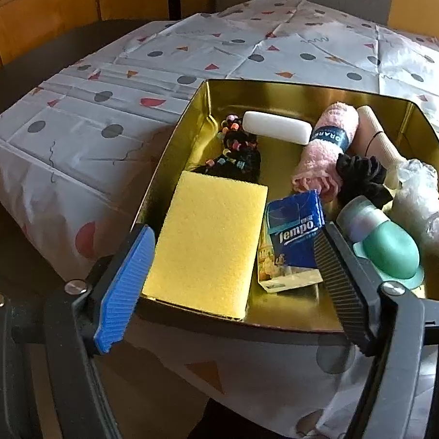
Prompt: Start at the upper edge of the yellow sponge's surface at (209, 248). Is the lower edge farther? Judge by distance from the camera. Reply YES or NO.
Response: NO

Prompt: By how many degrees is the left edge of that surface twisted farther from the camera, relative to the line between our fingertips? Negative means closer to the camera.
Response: -1

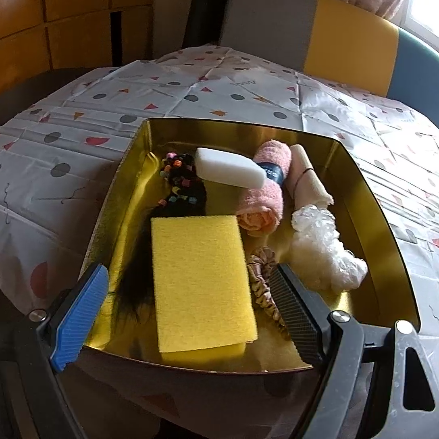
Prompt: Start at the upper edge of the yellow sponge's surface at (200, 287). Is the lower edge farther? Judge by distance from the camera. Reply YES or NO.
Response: NO

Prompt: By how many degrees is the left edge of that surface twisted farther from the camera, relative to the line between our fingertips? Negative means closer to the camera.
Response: -7

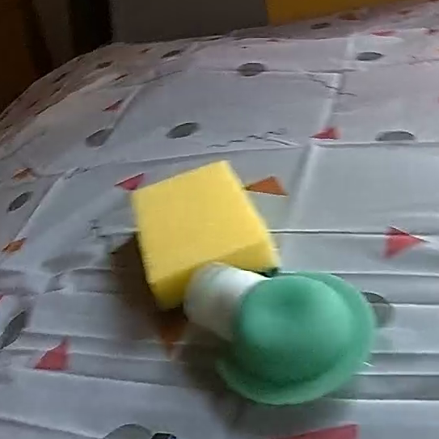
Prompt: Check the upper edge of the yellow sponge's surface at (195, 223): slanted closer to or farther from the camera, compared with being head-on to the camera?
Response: farther from the camera

